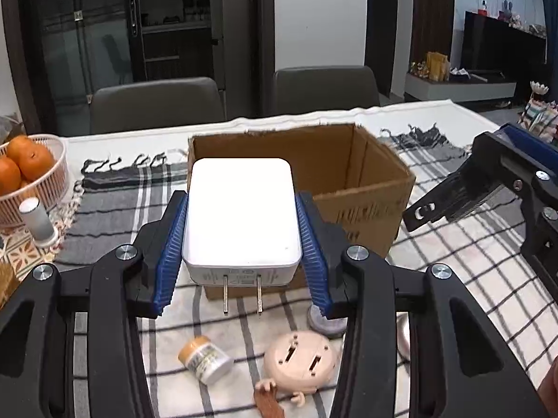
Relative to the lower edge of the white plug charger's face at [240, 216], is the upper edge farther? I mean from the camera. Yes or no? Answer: Yes.
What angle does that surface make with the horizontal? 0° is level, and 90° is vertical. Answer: 17°.
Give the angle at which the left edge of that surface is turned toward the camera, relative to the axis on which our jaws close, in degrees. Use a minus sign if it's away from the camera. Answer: 0
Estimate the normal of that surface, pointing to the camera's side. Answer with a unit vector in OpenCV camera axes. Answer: [0.12, -0.53, -0.84]
